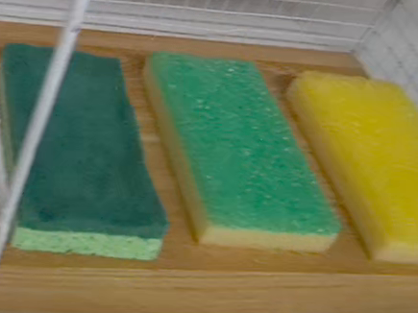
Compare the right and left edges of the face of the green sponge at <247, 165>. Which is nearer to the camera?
Left
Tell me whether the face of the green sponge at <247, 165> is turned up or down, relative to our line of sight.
Up
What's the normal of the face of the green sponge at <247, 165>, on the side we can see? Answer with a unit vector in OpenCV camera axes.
[0.41, -0.67, -0.61]
